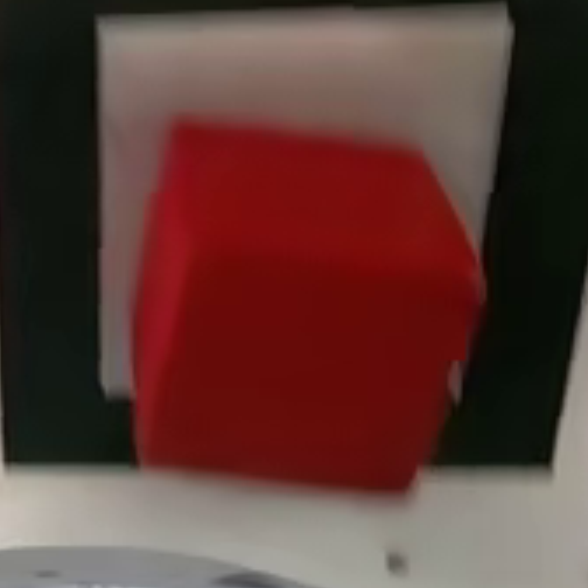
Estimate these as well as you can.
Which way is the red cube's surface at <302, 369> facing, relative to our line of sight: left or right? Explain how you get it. Normal (right, down, forward): [0.12, 0.54, -0.83]
Result: right
